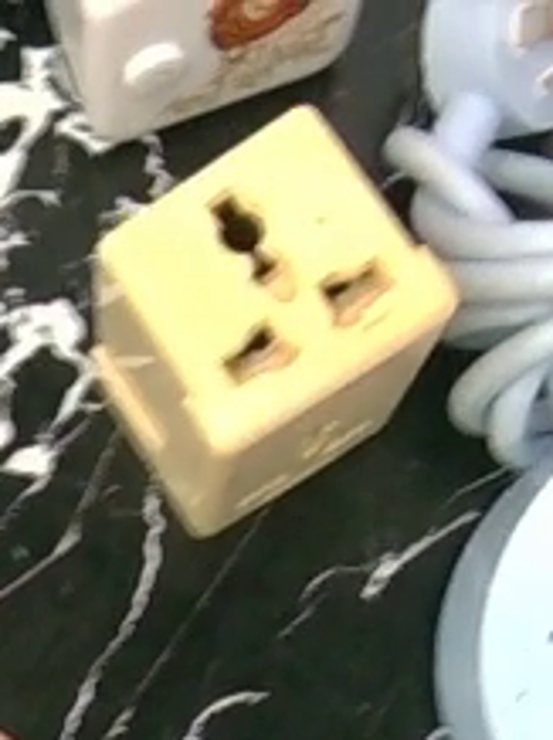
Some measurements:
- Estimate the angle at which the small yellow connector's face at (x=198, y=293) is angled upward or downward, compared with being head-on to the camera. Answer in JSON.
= {"direction": "up", "degrees": 19}
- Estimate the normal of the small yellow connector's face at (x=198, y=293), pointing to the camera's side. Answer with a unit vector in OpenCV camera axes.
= [0.09, -0.27, -0.96]
